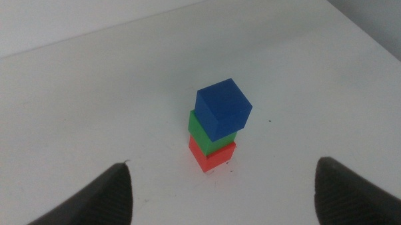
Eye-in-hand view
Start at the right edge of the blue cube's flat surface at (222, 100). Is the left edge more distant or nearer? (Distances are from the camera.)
nearer

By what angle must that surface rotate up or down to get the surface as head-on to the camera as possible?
turn it down by 34°

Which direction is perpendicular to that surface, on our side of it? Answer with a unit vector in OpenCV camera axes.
x=0.08, y=-0.52, z=-0.85

